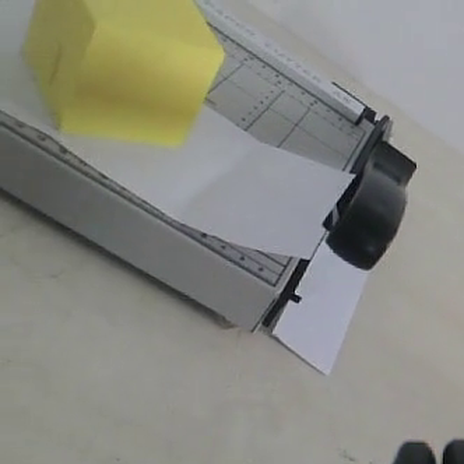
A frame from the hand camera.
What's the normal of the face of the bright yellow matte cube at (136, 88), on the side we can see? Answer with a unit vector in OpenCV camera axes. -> [0.35, 0.73, -0.59]
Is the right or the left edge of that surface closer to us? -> Left.
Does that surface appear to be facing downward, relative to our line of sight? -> Yes.
